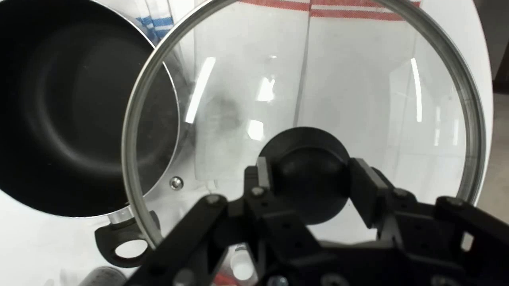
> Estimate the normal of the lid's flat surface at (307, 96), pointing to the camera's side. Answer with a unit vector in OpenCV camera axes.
[0.01, 0.24, -0.97]
